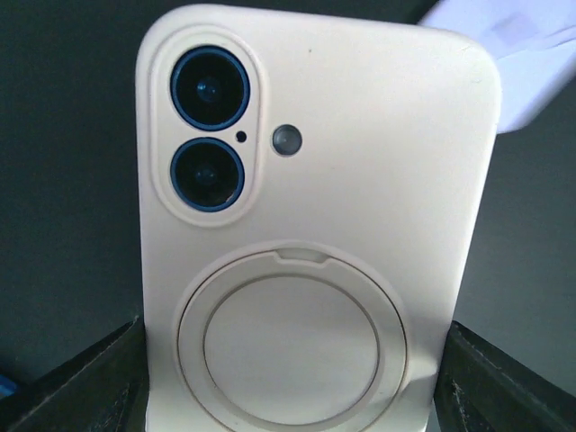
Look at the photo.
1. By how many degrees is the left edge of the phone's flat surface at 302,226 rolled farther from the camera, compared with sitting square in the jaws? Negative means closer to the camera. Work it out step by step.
Normal (right, down, forward): [0.01, 0.19, -0.98]
Line between the fingertips: [1.00, 0.00, -0.02]
Result: -2
